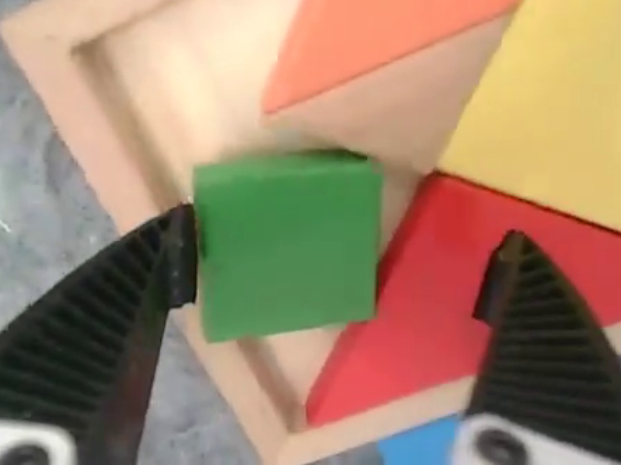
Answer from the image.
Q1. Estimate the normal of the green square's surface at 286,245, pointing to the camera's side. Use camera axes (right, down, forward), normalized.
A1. x=0.15, y=0.47, z=-0.87

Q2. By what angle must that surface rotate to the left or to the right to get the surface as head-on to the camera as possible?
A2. Turn it left by 8°.

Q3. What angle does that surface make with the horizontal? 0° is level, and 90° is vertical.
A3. 2°.

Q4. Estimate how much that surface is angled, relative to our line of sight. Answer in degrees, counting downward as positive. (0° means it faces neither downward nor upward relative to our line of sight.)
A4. 30

